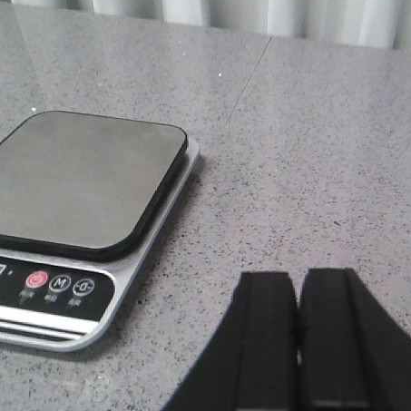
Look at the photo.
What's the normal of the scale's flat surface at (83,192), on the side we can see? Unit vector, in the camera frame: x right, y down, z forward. [-0.07, -0.72, -0.69]
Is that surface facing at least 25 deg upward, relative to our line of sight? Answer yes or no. Yes
